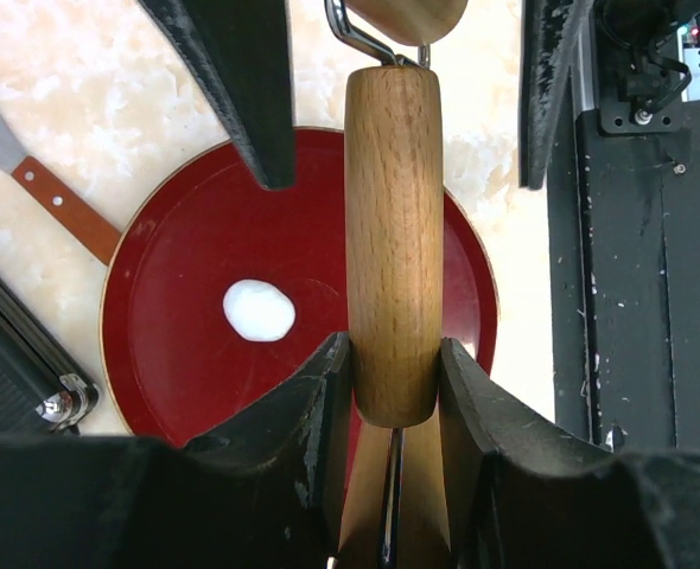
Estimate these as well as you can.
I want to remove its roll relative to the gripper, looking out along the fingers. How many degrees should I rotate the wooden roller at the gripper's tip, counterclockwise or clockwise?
0°.
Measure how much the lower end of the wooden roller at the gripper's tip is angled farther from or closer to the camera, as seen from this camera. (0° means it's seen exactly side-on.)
9° farther.
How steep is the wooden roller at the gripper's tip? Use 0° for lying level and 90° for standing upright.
15°.
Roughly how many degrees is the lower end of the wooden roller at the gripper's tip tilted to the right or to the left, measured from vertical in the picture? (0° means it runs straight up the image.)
0°.
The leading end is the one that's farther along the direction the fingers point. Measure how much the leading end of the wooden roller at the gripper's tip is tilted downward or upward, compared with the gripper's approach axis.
52° up.
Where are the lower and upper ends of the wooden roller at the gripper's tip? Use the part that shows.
394,427 and 394,65
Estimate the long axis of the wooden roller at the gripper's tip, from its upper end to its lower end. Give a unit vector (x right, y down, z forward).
[0.02, 0.98, 0.21]
